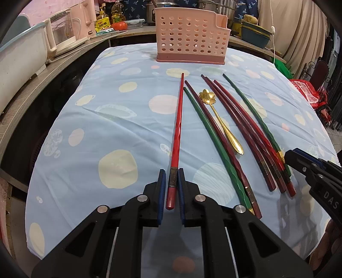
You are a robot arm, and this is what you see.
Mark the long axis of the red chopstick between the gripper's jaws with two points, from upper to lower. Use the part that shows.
182,73 and 169,209
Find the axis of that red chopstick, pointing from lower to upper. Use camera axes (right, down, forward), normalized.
[0.10, -0.80, 0.59]
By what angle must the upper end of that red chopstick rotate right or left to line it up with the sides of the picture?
Turn it left by 6 degrees
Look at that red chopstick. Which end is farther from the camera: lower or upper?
Upper
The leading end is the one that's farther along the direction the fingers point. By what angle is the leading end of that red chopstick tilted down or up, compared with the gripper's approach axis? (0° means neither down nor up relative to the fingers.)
Up by 38 degrees
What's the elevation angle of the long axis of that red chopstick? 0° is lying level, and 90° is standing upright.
1 degree
